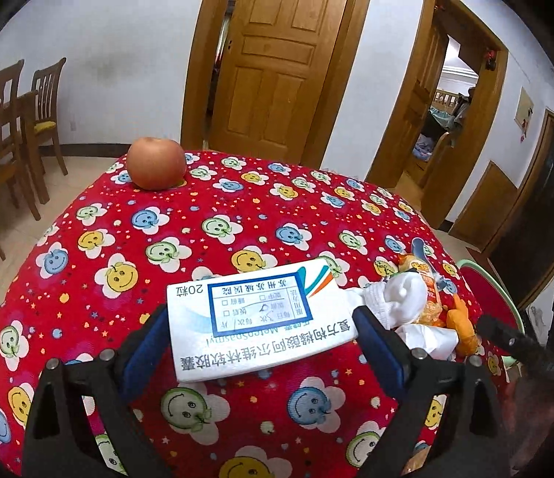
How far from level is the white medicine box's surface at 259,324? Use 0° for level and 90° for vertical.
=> 13°
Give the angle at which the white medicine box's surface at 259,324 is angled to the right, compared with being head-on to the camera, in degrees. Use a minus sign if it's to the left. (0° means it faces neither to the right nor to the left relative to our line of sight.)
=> 4
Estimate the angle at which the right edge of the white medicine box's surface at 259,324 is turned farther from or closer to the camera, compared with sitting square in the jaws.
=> farther by 5°
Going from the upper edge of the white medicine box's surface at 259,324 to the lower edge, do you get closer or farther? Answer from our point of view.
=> closer
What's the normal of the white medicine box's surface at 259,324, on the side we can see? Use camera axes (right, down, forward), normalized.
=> x=0.14, y=-0.60, z=-0.78
